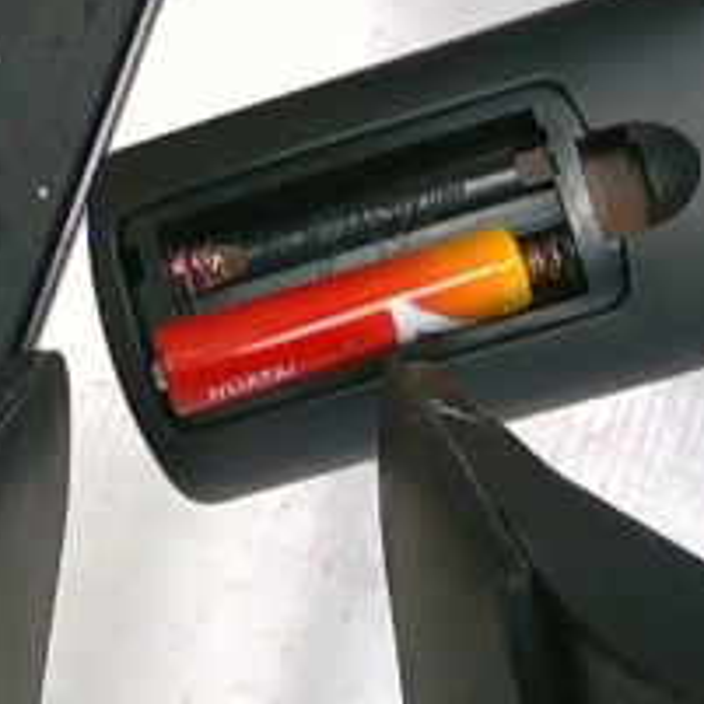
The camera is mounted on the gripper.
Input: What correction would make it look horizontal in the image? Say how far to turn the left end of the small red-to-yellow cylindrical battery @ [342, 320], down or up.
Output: Turn it up by 18 degrees
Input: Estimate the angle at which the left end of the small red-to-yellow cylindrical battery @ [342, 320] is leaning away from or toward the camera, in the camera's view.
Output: Away from the camera by 3 degrees
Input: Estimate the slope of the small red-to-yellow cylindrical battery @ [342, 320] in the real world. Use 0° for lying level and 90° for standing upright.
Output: 6 degrees
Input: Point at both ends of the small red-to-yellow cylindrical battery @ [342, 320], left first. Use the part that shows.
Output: [159, 378] and [528, 261]
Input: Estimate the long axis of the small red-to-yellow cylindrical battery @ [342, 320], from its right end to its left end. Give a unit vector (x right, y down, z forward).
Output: x=-0.95, y=0.30, z=0.05
